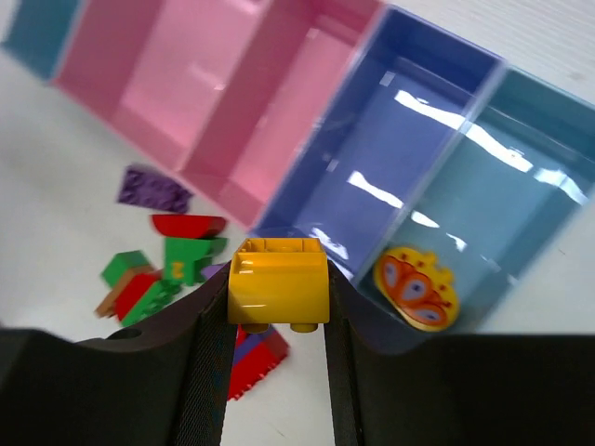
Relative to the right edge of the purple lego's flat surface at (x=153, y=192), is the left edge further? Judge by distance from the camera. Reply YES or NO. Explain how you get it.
Normal (right, down, forward): (0.65, 0.30, -0.70)
Result: NO
